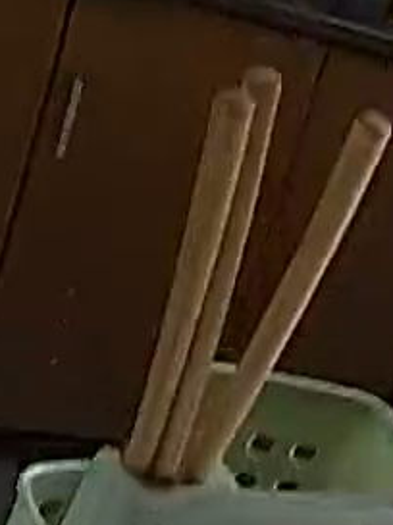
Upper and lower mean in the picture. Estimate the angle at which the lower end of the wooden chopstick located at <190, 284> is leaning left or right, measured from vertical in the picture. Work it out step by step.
Ends: lower <132, 476>; upper <236, 89>
Result: 15° left
